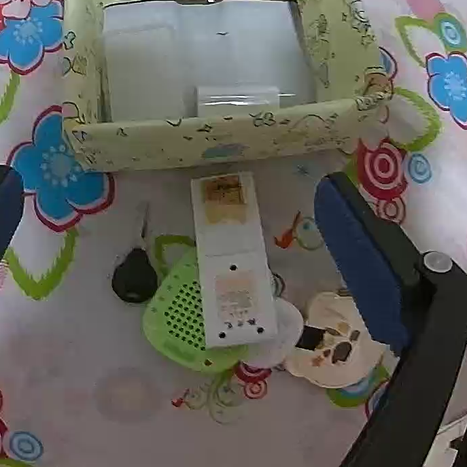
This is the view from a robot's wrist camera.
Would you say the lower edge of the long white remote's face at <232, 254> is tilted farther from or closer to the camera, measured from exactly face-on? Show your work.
Normal (right, down, forward): [-0.01, -0.32, -0.95]
Result: Closer
